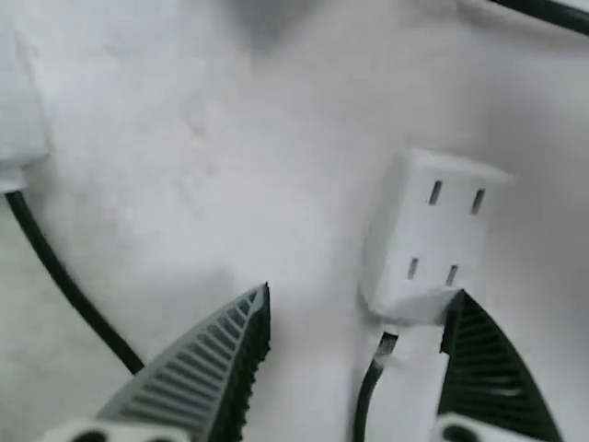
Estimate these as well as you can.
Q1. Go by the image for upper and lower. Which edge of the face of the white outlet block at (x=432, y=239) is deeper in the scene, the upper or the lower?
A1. the lower edge

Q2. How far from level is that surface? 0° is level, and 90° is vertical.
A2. 8°

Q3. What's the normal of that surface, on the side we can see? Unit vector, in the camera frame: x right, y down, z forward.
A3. (0.06, 0.24, -0.97)

